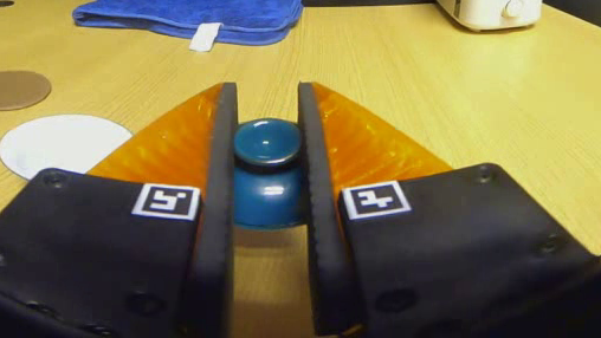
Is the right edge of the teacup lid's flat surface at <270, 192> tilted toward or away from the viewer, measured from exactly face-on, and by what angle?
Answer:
away by 3°
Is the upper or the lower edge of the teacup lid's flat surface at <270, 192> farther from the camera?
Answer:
upper
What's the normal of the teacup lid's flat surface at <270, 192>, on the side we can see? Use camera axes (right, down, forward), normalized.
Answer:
x=0.10, y=-0.35, z=-0.93
